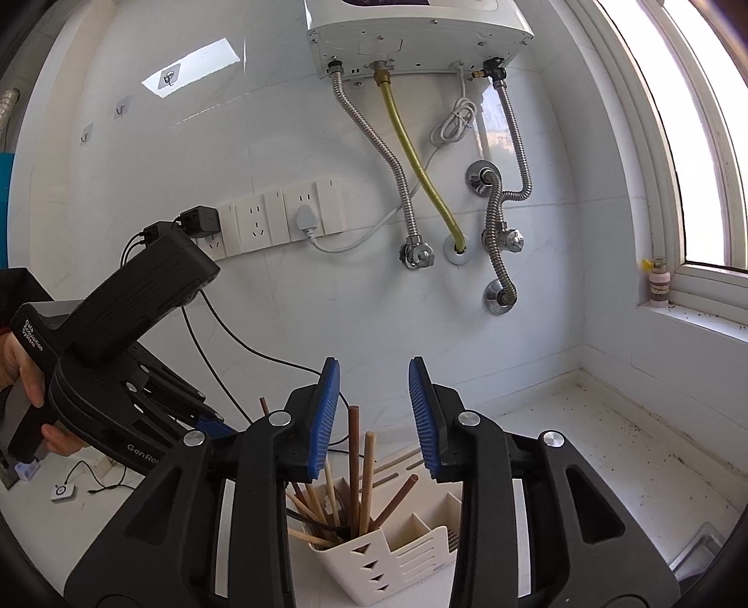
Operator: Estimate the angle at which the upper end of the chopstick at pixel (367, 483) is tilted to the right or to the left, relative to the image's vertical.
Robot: To the right by 4°.
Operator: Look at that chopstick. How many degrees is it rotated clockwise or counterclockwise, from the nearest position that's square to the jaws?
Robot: Clockwise by 4°.
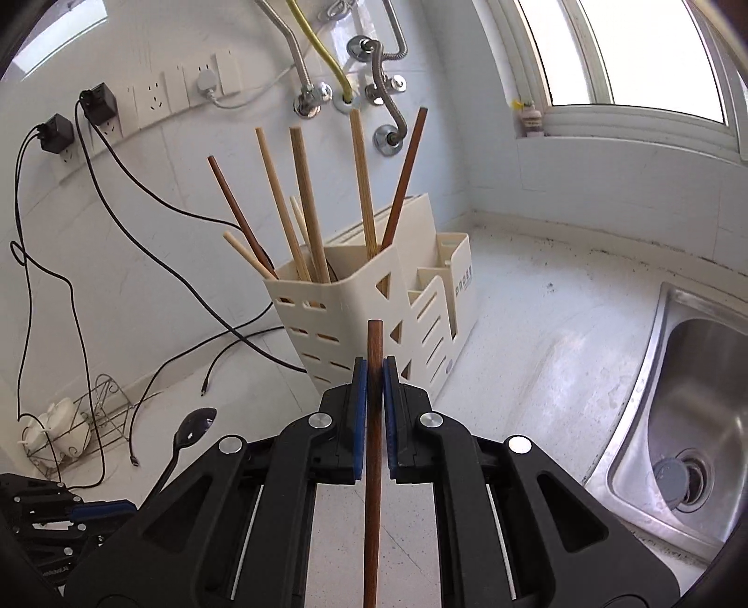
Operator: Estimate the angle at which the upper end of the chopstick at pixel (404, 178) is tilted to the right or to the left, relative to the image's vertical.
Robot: To the right by 15°.
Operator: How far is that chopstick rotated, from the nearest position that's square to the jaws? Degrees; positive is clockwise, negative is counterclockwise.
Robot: 14
